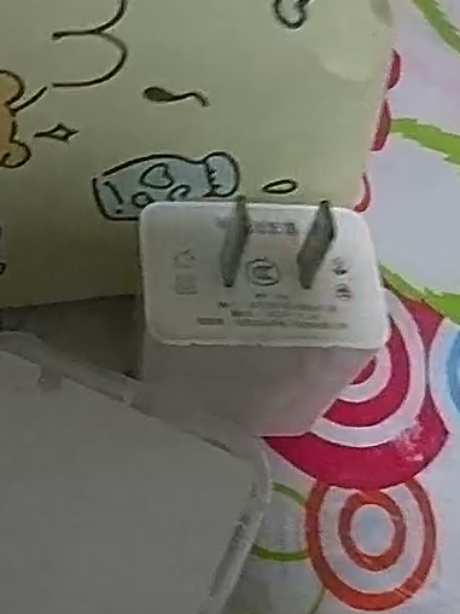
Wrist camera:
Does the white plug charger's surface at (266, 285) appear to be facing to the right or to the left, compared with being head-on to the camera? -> To the right.
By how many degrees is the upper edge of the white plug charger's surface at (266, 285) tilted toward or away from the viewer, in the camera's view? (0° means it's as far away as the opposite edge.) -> Away from the viewer by 25 degrees.
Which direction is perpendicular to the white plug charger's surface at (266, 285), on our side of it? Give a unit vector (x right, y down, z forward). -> [0.17, -0.39, -0.90]
